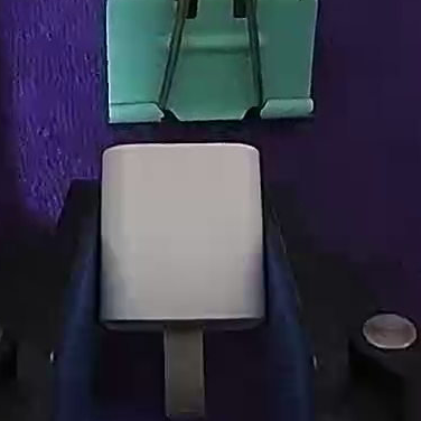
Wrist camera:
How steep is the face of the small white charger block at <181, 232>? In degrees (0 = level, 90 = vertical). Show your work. Normal (right, down, forward): [0.13, -0.18, -0.97]
Up: [0.12, -0.23, -0.97]
Result: 3 degrees.
